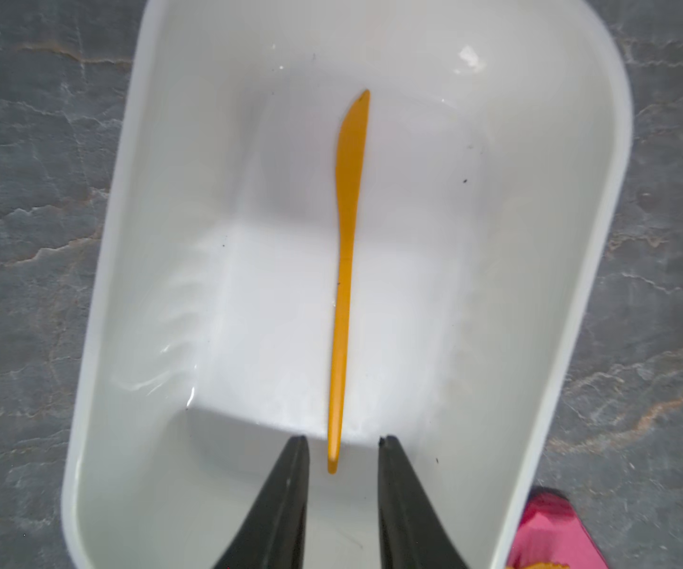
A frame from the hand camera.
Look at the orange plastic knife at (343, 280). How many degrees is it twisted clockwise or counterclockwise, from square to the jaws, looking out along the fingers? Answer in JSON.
{"direction": "CW", "degrees": 4}
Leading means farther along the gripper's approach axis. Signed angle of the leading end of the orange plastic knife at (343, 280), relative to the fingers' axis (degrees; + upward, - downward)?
69
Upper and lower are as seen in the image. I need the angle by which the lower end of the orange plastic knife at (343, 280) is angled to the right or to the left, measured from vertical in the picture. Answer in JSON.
{"direction": "left", "degrees": 3}
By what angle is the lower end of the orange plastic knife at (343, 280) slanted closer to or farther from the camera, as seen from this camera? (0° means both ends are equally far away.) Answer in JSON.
{"direction": "farther", "degrees": 8}
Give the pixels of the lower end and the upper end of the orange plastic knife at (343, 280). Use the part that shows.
(333, 473) and (354, 89)
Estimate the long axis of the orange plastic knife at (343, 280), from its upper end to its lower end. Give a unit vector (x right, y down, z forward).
(-0.06, 0.99, 0.12)
